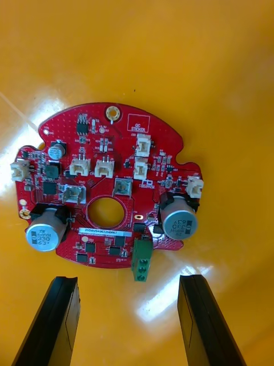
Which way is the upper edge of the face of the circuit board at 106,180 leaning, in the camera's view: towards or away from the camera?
towards
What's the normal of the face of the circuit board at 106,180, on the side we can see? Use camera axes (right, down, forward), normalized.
[0.01, 0.40, -0.92]
